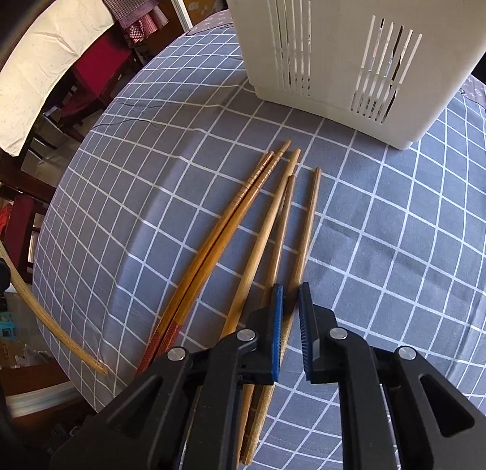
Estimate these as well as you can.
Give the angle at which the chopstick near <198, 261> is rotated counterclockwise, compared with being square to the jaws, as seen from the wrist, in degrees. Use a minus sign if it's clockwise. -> -34
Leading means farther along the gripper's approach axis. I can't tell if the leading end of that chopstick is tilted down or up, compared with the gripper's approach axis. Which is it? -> Up
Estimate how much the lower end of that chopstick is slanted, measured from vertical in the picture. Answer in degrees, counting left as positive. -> 30
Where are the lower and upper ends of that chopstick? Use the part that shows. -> <140, 376> and <272, 151>
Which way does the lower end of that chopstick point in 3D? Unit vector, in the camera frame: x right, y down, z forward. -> (-0.54, 0.84, -0.05)
